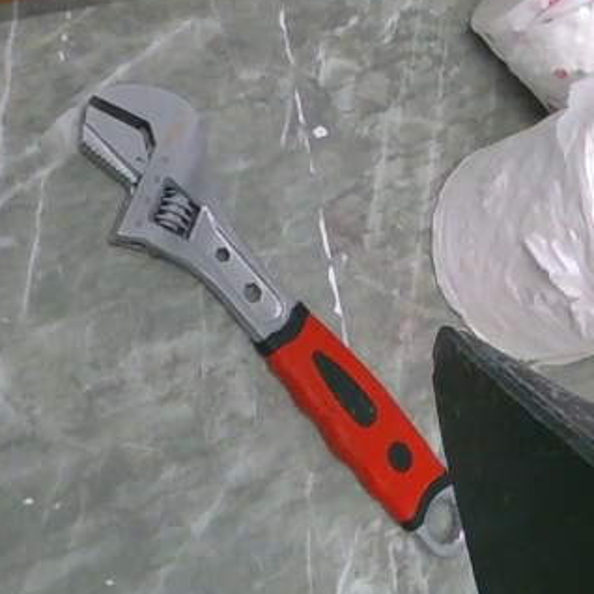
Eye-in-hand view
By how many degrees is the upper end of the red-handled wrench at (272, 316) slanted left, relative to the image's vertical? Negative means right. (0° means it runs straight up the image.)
40
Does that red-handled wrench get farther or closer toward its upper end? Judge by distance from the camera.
Closer
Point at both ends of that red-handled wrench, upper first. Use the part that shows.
(91, 99) and (464, 546)
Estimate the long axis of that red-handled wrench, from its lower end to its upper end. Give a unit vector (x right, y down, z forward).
(-0.62, -0.75, -0.21)
